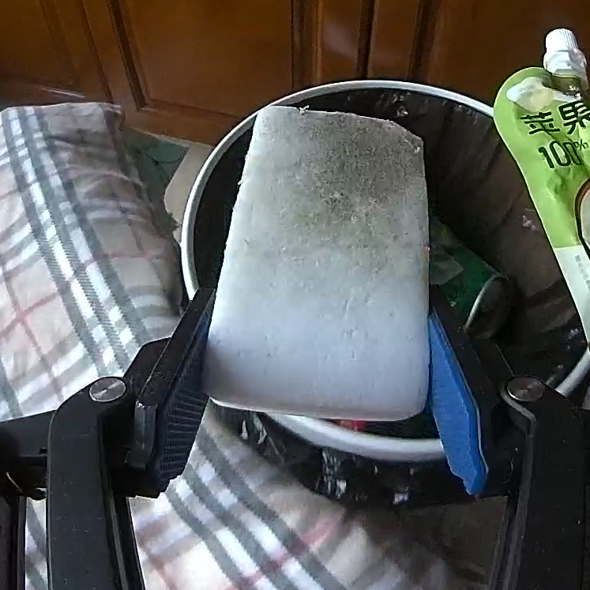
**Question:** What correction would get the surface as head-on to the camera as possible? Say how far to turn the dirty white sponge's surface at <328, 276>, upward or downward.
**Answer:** turn it 22 degrees down

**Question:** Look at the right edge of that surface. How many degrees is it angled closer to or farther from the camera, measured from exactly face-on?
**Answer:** 6 degrees farther

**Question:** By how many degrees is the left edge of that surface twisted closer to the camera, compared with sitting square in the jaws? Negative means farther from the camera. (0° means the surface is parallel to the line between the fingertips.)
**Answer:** 3

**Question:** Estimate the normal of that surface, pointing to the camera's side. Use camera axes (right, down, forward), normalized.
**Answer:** [0.04, -0.34, -0.94]

